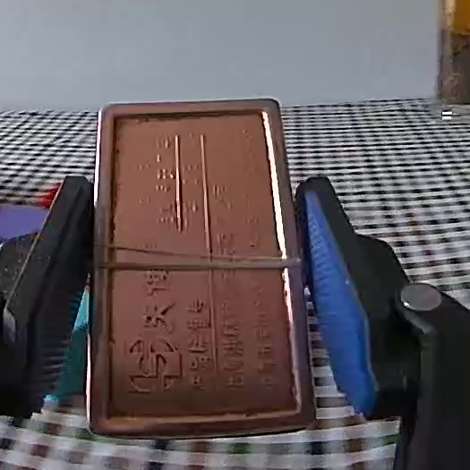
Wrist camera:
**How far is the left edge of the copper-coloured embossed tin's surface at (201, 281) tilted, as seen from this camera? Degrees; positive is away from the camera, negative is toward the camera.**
0

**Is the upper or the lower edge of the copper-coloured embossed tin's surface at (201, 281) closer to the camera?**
lower

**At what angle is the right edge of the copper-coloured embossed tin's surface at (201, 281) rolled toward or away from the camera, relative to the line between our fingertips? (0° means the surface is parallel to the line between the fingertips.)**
1 deg toward

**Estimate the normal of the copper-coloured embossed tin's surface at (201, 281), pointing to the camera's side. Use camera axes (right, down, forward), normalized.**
(0.05, -0.37, -0.93)

